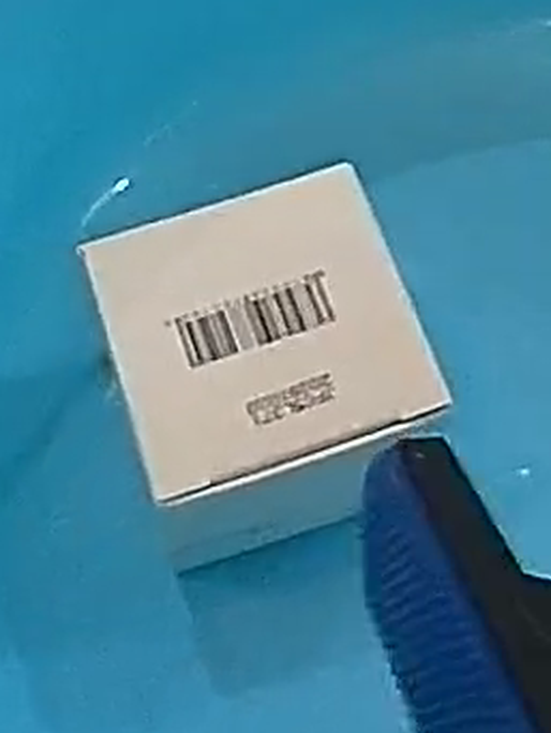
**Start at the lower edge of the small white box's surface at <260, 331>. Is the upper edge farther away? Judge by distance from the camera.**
yes

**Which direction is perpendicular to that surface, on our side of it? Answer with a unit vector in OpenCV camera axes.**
x=0.00, y=-0.37, z=-0.93

